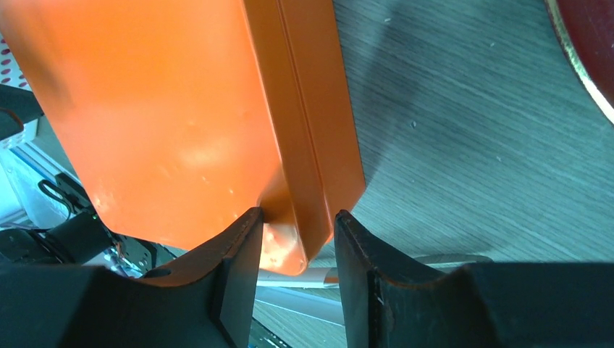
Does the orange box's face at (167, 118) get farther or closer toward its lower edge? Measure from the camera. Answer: farther
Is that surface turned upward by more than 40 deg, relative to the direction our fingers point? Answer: nope
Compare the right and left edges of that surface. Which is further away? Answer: left
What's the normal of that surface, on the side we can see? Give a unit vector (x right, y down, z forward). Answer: x=-0.48, y=0.43, z=-0.76
